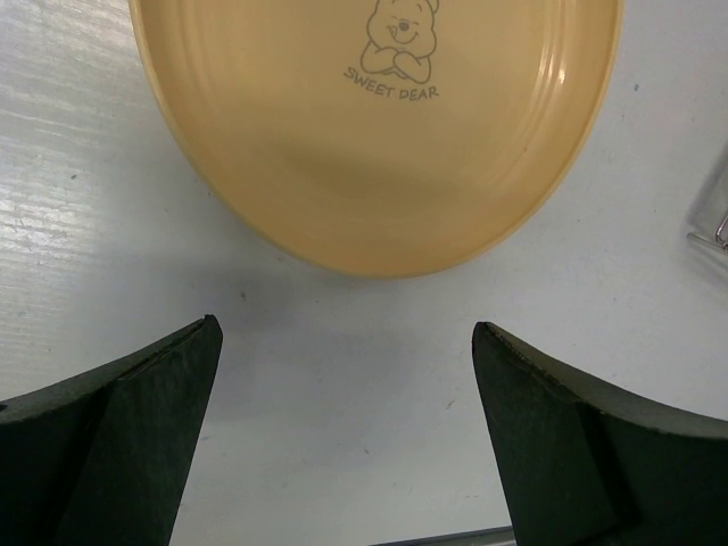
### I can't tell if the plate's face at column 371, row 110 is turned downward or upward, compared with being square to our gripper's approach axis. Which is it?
Up

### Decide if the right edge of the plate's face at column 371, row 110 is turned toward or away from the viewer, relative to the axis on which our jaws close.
Away

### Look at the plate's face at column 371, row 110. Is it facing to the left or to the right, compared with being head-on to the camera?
Right

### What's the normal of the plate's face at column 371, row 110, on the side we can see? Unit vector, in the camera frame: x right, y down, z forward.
(0.37, 0.31, -0.88)

